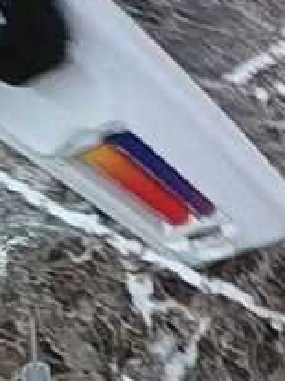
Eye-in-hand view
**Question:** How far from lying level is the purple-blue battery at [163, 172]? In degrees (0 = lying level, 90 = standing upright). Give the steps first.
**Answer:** Ends: right [210, 214]; left [114, 130]
Axis, left to right (right, down, forward): x=0.59, y=0.48, z=0.64
Up: x=-0.01, y=-0.48, z=-0.88
Result: 53 deg.

